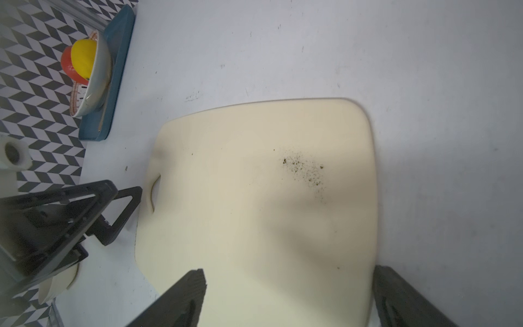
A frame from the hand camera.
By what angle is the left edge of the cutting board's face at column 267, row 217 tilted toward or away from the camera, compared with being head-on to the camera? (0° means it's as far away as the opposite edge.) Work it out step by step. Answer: Normal (right, down, forward): x=-0.59, y=-0.19, z=-0.78
Result: 35° away
